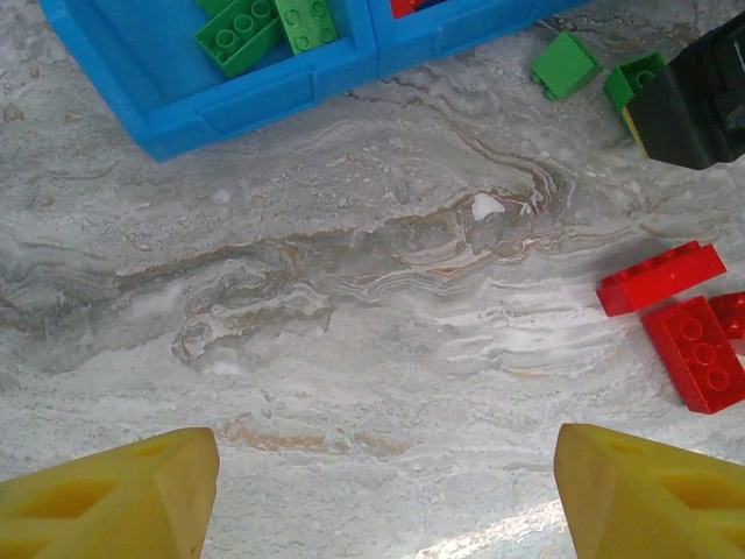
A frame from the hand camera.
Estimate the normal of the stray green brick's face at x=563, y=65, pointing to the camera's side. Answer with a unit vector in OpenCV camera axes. (-0.54, 0.35, -0.77)
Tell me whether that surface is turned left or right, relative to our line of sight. left
